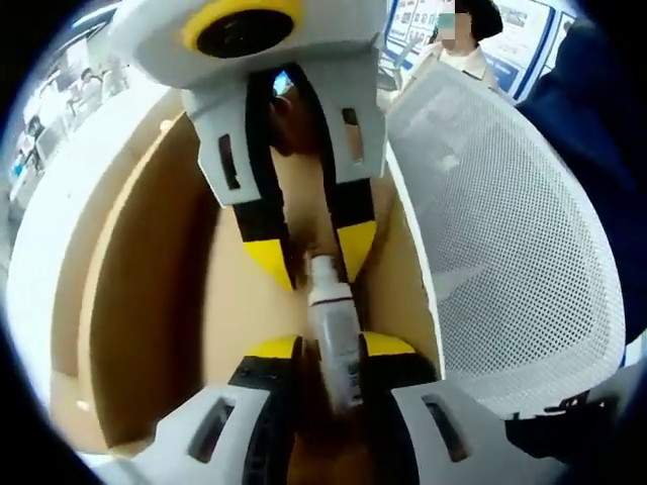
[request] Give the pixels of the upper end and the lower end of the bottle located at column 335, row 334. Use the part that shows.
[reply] column 323, row 255 and column 348, row 412
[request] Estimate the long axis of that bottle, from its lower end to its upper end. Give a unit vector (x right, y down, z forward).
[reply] [-0.12, -0.79, 0.60]
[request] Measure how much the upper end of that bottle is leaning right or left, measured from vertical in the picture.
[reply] left by 9 deg
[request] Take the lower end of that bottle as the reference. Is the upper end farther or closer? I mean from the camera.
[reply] farther
